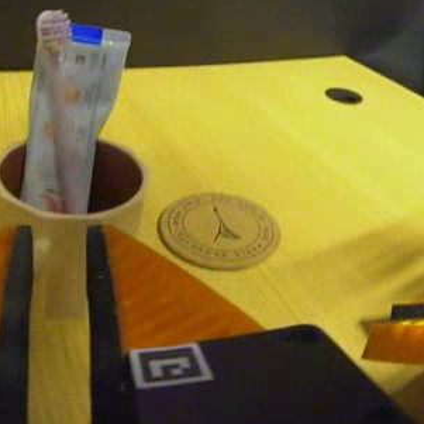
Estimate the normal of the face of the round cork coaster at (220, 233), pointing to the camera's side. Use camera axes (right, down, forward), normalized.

[0.24, -0.70, -0.67]

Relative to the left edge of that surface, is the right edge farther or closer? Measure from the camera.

Farther.

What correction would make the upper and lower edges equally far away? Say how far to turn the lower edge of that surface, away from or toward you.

Turn it 44 degrees away from me.

